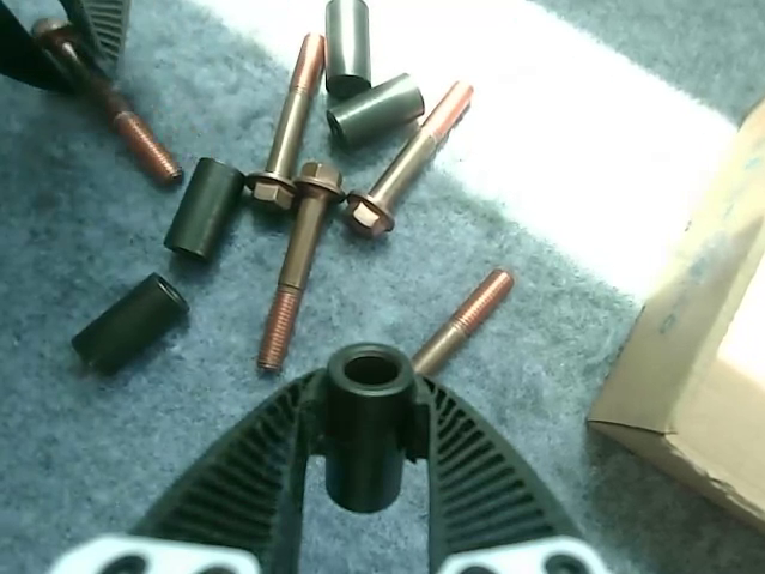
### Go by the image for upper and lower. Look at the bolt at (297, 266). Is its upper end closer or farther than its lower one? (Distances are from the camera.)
farther

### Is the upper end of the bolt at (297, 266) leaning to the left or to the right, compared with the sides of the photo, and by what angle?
to the right by 16°

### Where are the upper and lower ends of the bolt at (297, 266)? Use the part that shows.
(327, 164) and (267, 370)

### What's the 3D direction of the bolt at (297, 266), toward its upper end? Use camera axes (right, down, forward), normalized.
[0.25, -0.96, 0.14]

